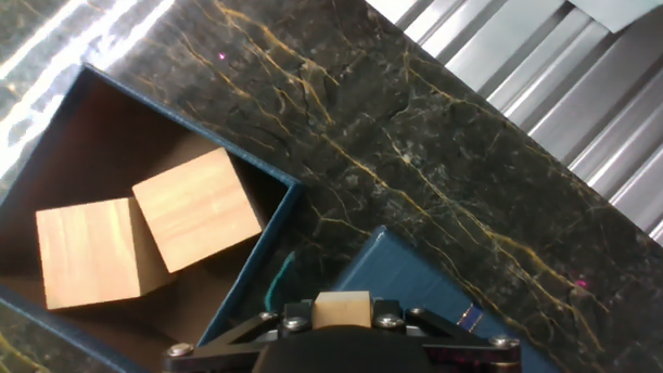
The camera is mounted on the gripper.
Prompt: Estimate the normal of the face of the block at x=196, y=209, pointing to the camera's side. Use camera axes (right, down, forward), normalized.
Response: (0.00, -0.01, -1.00)

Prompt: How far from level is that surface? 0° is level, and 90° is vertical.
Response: 2°

